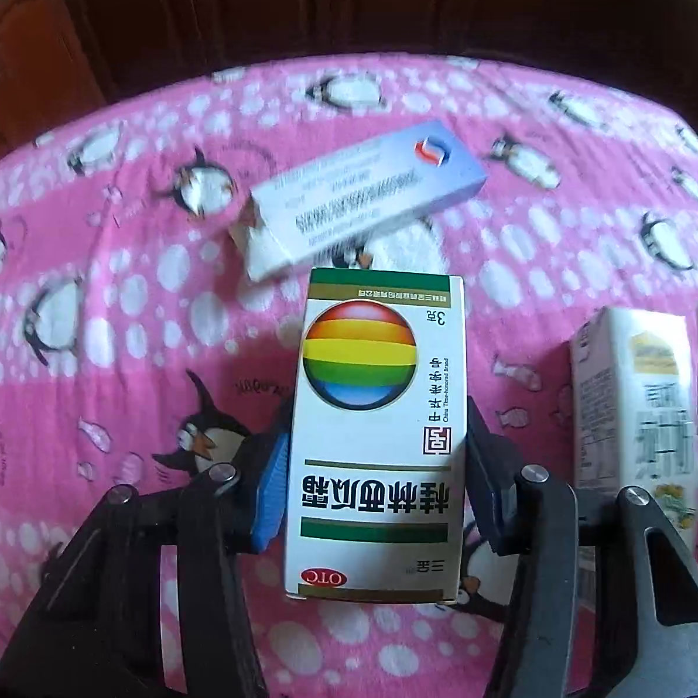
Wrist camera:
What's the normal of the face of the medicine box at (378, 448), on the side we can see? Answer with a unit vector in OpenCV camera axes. x=-0.03, y=-0.31, z=-0.95
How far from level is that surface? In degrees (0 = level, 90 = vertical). 2°
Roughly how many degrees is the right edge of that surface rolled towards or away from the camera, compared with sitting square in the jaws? away from the camera by 2°
